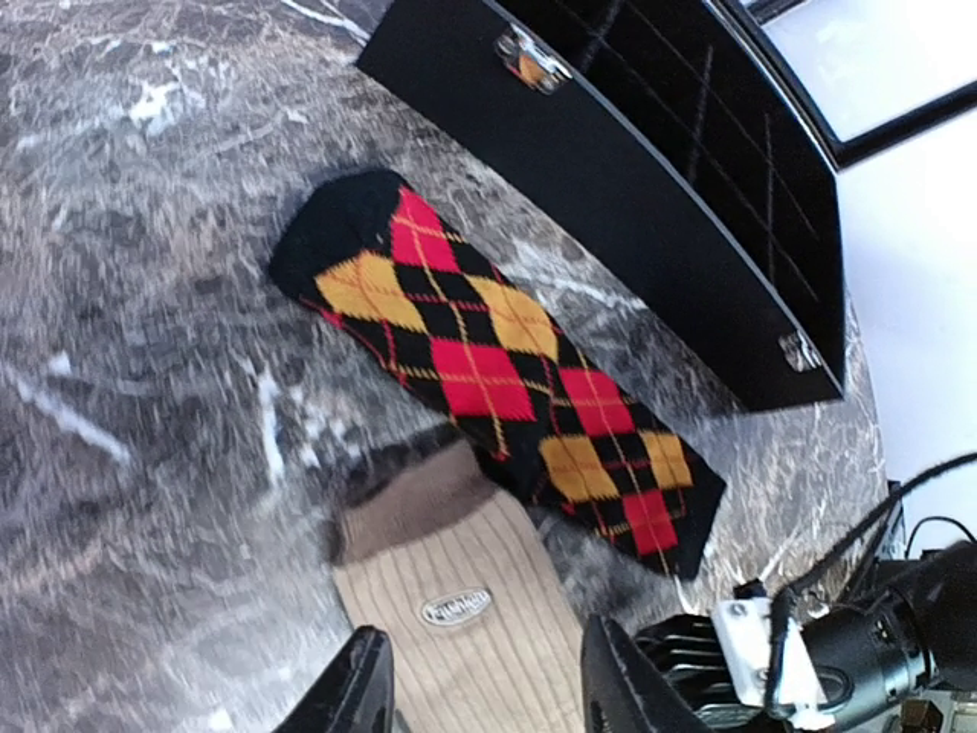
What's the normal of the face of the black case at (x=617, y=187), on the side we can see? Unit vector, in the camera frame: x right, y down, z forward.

x=-0.37, y=0.83, z=-0.42

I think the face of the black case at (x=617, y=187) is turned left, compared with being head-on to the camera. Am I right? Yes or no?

yes

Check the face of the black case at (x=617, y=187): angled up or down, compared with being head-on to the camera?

down

